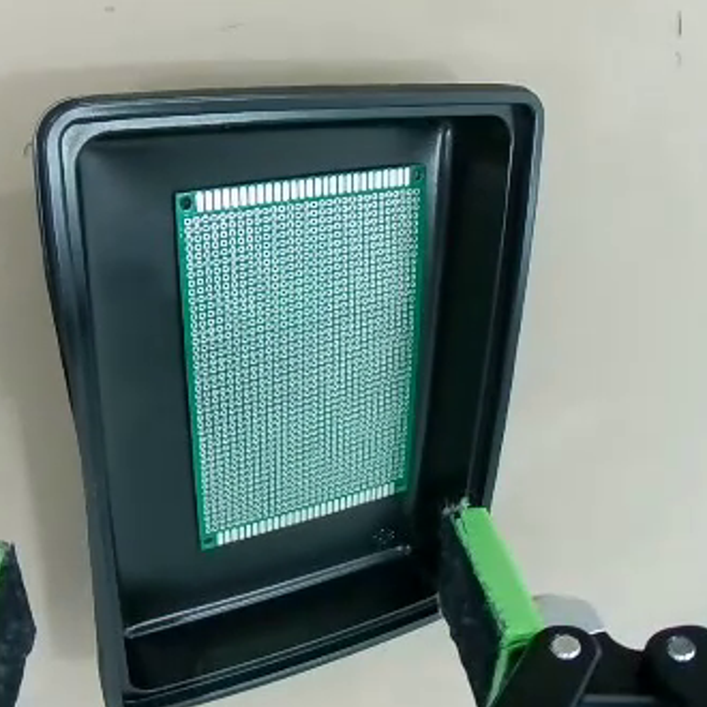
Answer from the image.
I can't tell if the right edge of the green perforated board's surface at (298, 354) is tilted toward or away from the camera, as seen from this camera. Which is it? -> Away from the camera.
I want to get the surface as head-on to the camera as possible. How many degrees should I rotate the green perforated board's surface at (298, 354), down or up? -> Turn it 26 degrees up.
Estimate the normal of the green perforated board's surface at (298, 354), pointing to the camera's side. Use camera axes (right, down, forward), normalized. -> x=0.51, y=0.39, z=-0.77
